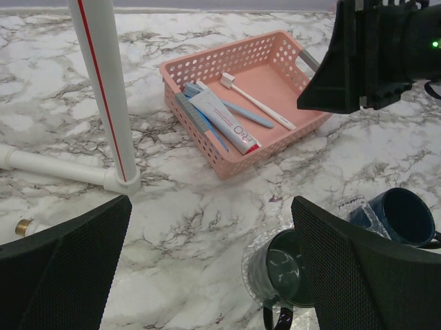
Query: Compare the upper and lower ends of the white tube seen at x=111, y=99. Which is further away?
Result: lower
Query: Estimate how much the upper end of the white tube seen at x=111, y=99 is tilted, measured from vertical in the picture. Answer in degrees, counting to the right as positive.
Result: -12
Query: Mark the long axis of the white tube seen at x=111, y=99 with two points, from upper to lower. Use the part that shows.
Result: x=89, y=0 and x=129, y=181
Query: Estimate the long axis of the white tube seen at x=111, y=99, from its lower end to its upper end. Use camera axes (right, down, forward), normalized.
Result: (0.20, -0.46, -0.86)
